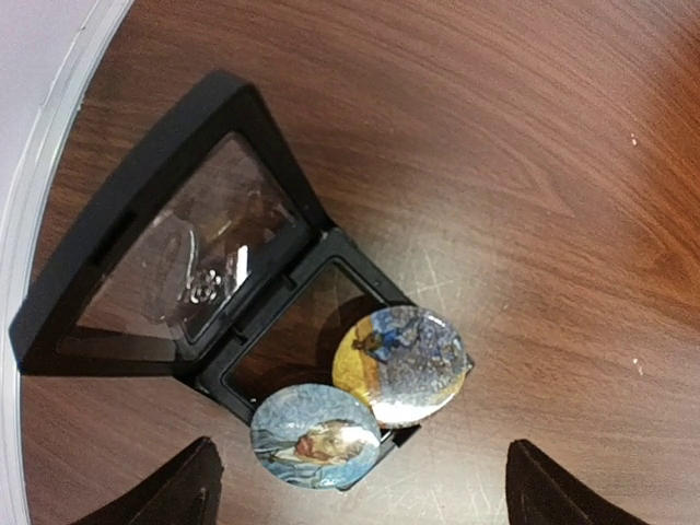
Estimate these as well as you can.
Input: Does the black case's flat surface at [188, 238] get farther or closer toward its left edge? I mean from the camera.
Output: Closer
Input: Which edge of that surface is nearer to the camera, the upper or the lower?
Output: Upper
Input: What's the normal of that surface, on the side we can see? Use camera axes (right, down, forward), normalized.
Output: x=0.69, y=0.68, z=-0.23
